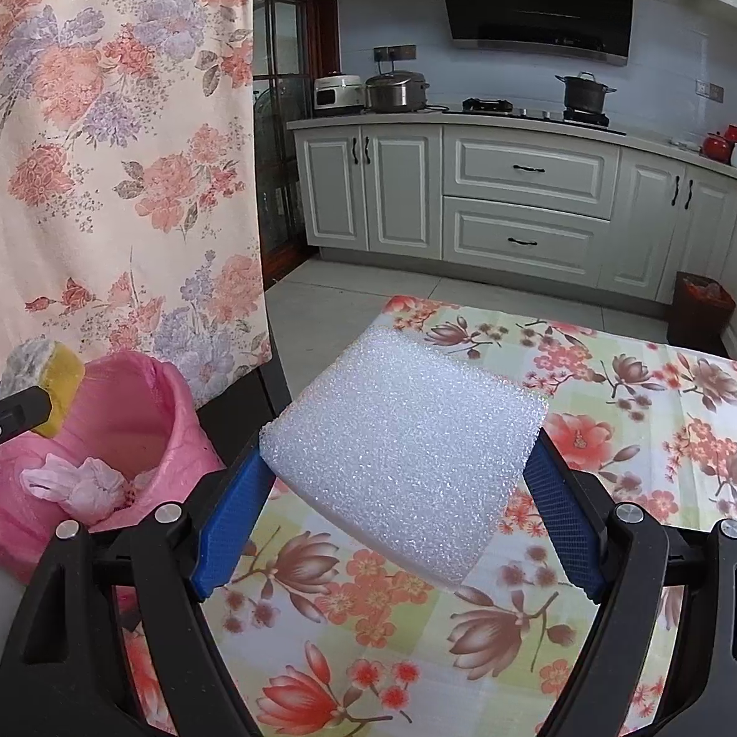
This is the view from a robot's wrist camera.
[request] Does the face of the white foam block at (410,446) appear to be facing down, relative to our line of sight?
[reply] No.
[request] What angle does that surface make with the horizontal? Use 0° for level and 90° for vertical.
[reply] 12°.
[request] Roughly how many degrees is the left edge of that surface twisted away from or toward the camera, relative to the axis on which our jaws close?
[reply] 1° away.
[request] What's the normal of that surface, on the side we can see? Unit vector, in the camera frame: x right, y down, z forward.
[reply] [-0.08, -0.59, -0.80]
